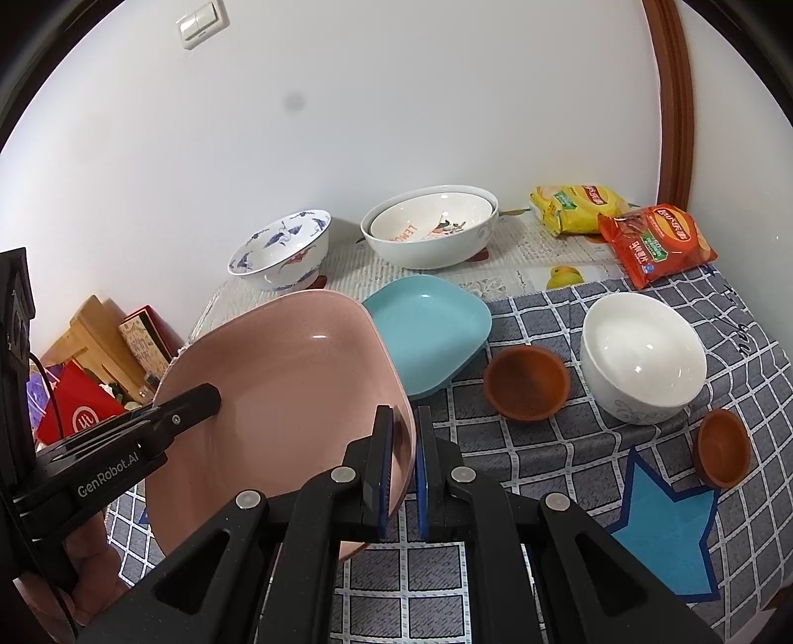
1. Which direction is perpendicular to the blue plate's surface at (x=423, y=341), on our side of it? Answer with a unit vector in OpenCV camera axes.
[-0.23, -0.67, -0.70]
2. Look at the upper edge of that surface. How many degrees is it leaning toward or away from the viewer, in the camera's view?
40° away.
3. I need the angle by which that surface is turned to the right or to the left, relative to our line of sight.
12° left.
